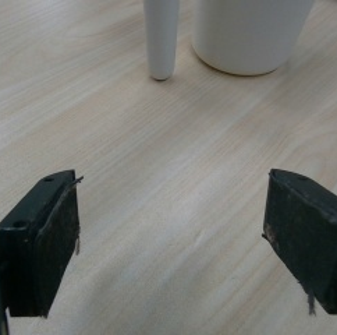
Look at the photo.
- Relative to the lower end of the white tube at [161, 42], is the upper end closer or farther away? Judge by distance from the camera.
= closer
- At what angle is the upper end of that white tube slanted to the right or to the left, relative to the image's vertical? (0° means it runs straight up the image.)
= 1 degree to the right
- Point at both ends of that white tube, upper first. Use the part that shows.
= [161, 0] and [160, 80]
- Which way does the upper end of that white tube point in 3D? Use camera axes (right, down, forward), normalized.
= (0.04, -0.54, -0.84)
